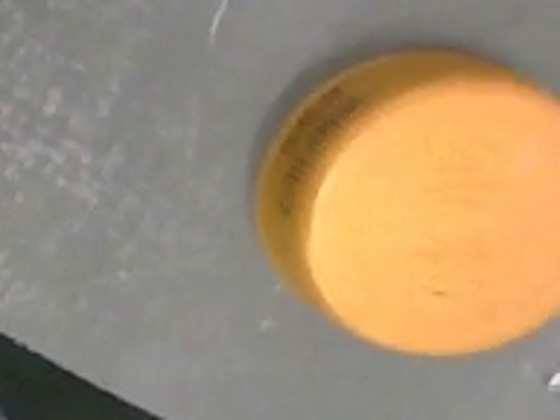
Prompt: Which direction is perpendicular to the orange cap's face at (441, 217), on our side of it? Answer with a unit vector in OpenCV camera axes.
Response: [0.41, 0.30, -0.86]

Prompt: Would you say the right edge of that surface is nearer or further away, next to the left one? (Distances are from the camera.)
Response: Further away

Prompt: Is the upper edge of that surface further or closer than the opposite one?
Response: Closer

